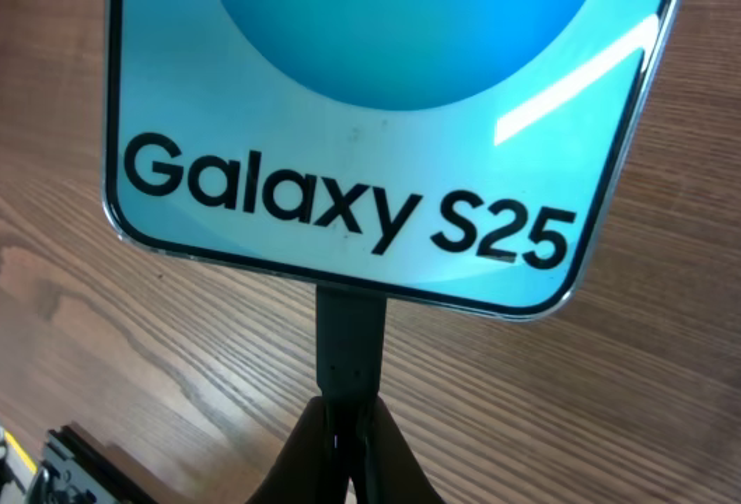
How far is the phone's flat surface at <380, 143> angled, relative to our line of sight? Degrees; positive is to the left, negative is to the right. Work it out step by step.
Normal (right, down, forward): x=-0.05, y=0.26, z=-0.96
Result: 1
